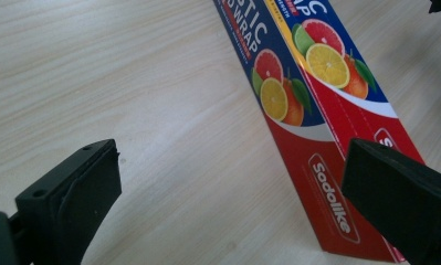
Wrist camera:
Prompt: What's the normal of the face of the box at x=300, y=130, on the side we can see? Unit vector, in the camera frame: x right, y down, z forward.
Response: [-0.88, 0.23, -0.42]

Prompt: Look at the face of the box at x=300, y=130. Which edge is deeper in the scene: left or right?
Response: left

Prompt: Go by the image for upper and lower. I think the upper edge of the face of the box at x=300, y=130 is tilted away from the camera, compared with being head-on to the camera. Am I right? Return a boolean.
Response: false

